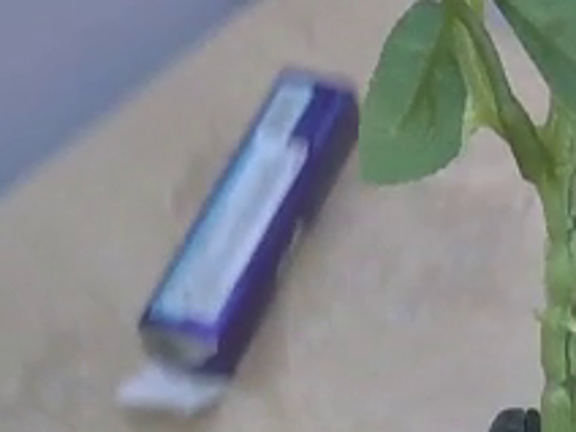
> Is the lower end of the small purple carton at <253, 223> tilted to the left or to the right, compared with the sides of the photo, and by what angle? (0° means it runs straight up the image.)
Left by 28°.
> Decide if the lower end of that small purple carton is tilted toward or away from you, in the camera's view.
Toward.
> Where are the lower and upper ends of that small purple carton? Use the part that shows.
<176, 372> and <330, 76>
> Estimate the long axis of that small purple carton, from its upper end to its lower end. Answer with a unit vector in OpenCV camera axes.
x=-0.39, y=0.78, z=-0.49
